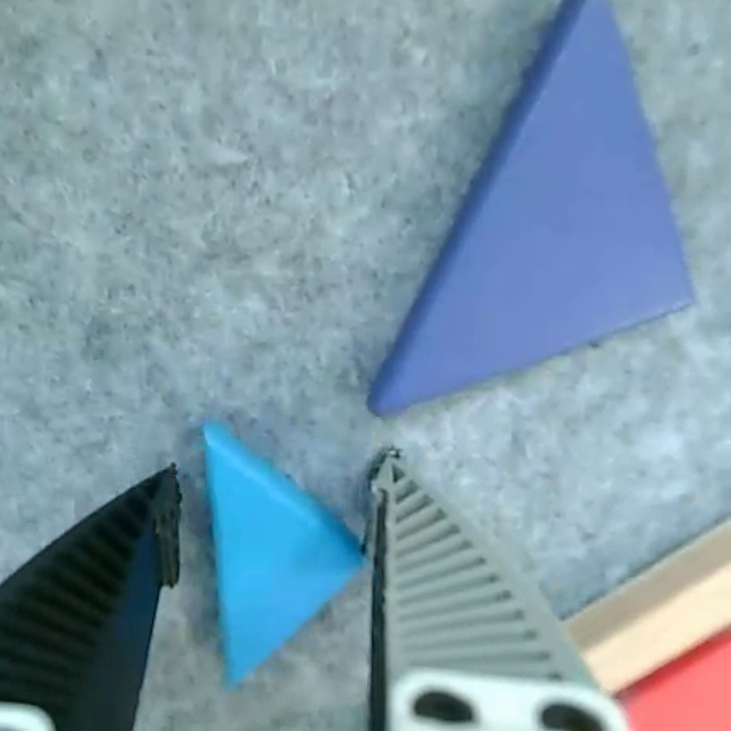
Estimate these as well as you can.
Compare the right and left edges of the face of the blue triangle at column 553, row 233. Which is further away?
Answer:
Right.
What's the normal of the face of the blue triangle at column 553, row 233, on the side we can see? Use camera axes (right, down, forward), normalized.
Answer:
(0.15, 0.27, -0.95)
